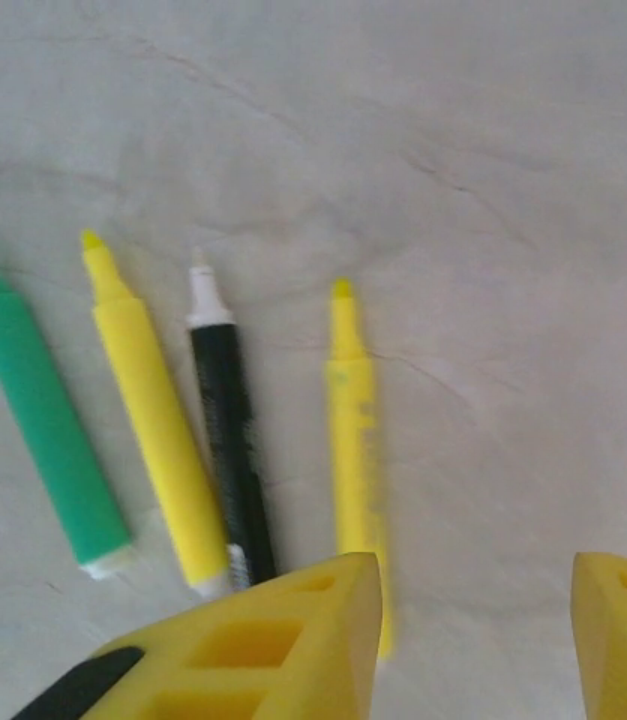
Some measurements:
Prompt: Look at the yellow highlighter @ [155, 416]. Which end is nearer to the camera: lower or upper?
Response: lower

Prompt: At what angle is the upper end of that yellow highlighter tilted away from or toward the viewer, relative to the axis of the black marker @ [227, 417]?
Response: 3° away

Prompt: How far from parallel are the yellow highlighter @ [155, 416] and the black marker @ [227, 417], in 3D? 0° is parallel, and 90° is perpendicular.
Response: 9°

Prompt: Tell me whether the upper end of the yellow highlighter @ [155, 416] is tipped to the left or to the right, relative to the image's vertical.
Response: left

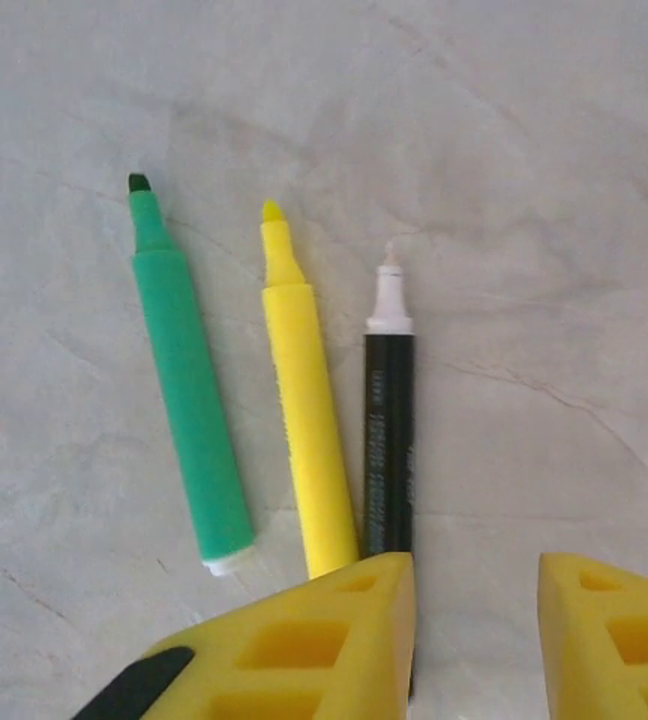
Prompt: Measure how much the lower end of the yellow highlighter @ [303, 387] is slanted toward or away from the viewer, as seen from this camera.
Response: 3° toward

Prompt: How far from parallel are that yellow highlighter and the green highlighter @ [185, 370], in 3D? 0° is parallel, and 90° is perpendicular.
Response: 4°

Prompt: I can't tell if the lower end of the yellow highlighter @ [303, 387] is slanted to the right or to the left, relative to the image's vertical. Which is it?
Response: right

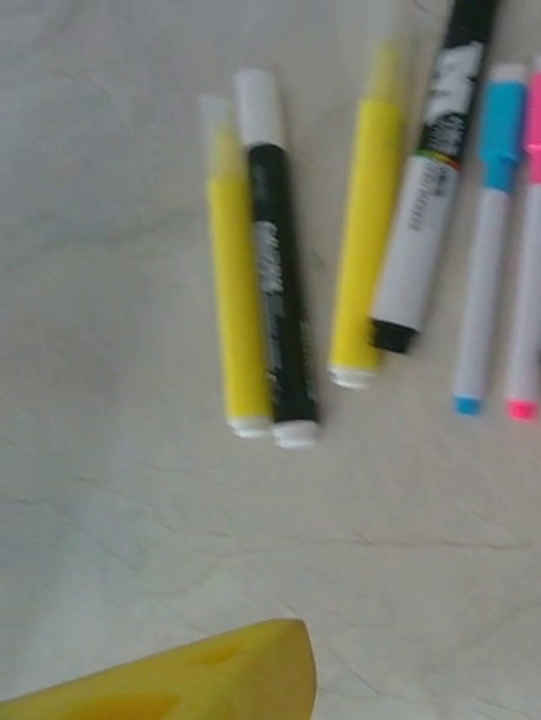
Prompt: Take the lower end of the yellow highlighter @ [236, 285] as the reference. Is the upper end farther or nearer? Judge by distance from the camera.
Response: farther

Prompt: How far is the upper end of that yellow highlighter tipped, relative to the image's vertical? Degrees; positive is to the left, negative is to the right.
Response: 5

